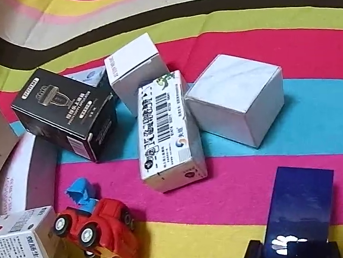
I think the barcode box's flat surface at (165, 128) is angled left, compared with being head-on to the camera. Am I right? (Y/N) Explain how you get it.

Normal (right, down, forward): x=-0.44, y=-0.52, z=-0.73
Result: Y

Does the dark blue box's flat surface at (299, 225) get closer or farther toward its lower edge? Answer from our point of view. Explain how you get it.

Normal (right, down, forward): x=-0.44, y=-0.52, z=-0.74
Result: closer

